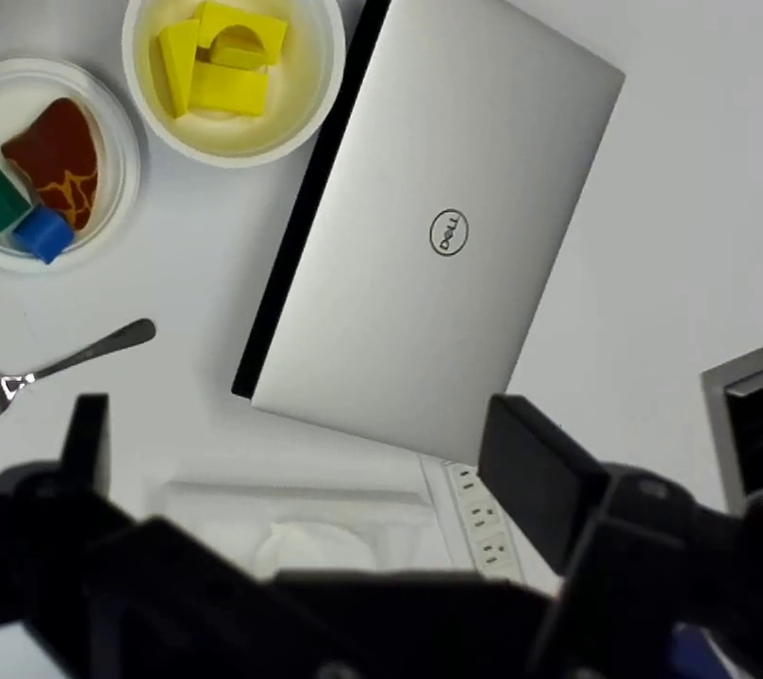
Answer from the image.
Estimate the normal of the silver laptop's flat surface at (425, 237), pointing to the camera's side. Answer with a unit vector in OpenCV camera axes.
x=0.48, y=0.16, z=-0.86

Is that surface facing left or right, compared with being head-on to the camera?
right

